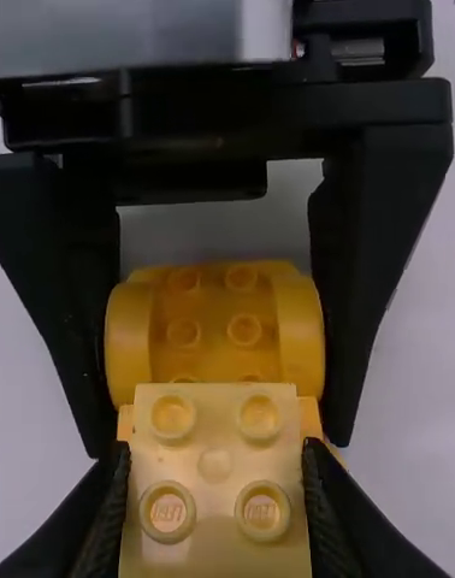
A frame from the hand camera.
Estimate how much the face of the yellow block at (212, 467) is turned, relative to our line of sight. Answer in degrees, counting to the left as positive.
2
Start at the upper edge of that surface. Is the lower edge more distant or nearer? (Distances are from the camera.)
Nearer.
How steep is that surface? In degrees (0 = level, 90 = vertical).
2°.
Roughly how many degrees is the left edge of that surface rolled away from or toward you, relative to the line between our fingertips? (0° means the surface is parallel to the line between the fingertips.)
Away by 1°.
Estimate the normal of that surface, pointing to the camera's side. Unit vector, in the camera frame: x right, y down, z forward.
(-0.01, -0.49, -0.87)
